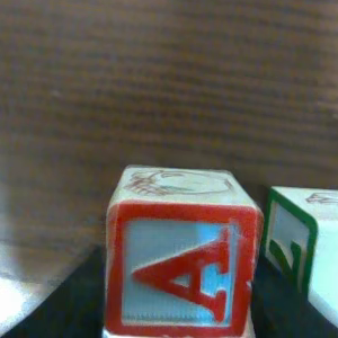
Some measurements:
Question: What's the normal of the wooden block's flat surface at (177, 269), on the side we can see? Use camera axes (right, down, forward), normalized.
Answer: x=0.03, y=0.17, z=-0.98

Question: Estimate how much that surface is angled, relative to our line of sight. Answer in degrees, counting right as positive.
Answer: 3

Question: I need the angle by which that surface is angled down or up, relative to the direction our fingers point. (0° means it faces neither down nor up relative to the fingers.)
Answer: up by 21°

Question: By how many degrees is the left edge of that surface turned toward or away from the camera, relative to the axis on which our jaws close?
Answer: toward the camera by 3°

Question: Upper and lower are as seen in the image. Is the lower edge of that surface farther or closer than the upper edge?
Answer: farther

